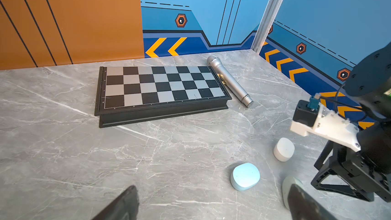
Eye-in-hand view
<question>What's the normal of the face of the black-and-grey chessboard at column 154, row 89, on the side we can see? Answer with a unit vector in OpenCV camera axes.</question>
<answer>(0.15, -0.69, -0.71)</answer>
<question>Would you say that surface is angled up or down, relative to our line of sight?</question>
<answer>Up.</answer>
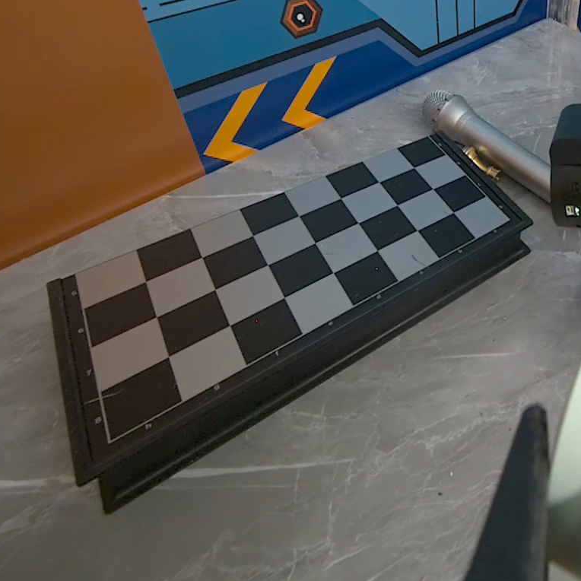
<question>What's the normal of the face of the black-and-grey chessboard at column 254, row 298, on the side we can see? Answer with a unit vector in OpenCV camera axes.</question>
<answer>(-0.23, -0.62, -0.75)</answer>
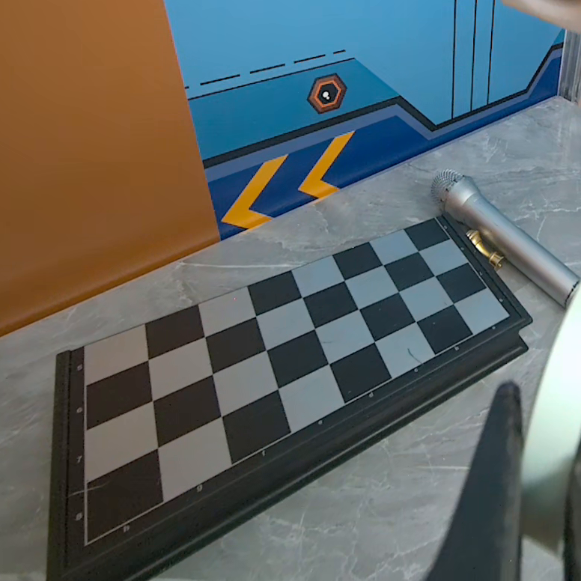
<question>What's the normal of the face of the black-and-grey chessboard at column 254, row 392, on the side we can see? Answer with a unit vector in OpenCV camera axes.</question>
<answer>(-0.15, -0.69, -0.71)</answer>
